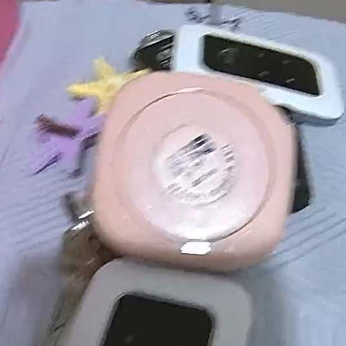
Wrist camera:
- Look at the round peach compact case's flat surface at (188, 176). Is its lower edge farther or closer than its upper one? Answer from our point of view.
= closer
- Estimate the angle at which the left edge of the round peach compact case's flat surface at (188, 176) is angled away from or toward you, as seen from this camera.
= 3 degrees toward
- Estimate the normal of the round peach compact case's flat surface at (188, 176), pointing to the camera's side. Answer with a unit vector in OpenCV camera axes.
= (0.02, -0.31, -0.95)
